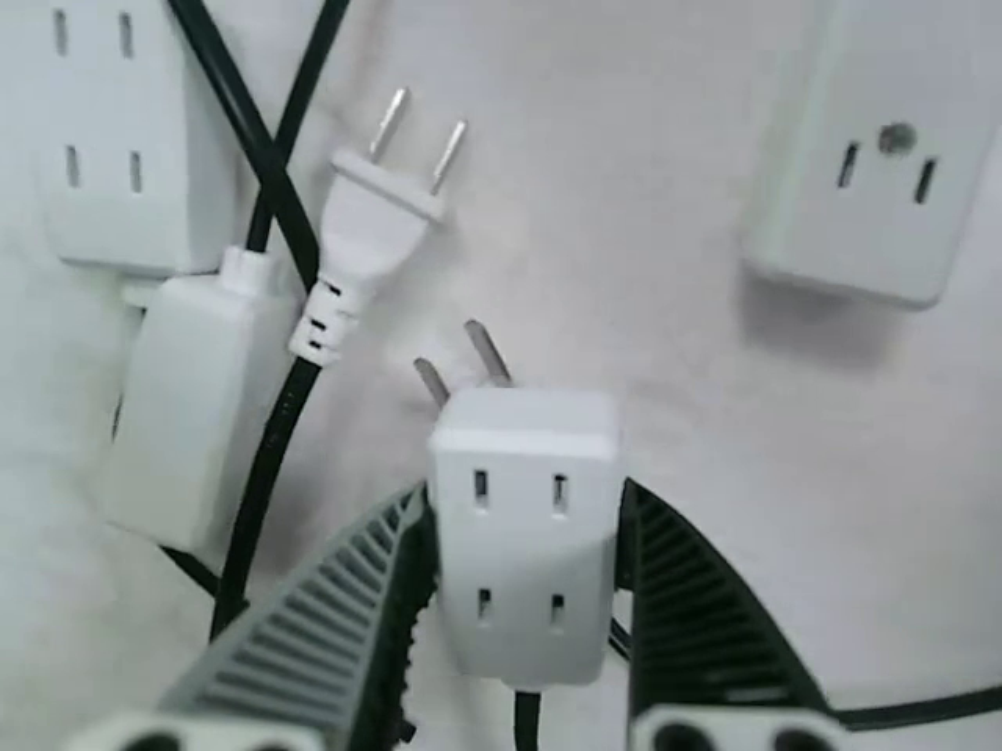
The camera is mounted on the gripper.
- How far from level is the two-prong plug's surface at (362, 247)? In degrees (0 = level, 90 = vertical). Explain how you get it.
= Normal (right, down, forward): x=0.00, y=0.22, z=-0.98
Up: x=-0.05, y=0.36, z=-0.93
Result: 9 degrees
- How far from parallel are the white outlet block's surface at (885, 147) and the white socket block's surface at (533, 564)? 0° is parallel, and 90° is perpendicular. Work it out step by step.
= Normal (right, down, forward): x=-0.05, y=0.28, z=-0.96
Other normal: x=-0.13, y=0.33, z=-0.94
Result: 6 degrees
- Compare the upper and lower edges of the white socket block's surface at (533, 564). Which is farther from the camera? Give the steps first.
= Normal (right, down, forward): x=-0.13, y=0.33, z=-0.94
Result: the lower edge
